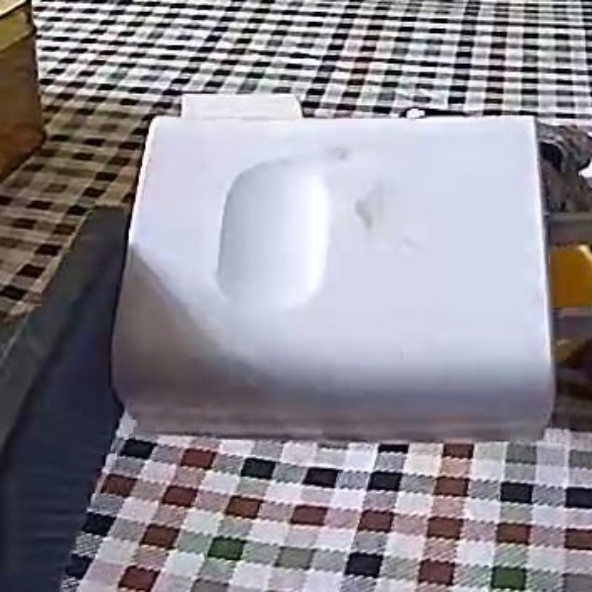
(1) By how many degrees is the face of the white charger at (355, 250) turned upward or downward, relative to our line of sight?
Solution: 26° up
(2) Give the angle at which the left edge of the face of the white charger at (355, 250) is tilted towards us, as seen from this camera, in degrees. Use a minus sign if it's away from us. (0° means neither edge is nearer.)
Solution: -4
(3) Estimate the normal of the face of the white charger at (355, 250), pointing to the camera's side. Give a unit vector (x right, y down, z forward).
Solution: x=-0.12, y=-0.40, z=-0.91
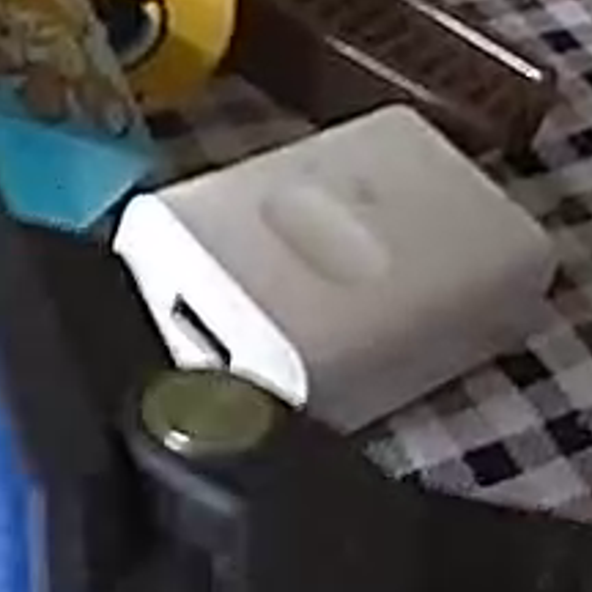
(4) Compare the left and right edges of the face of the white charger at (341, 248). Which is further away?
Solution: right
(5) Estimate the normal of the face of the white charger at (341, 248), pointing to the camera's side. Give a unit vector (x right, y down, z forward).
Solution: x=0.29, y=-0.68, z=-0.67
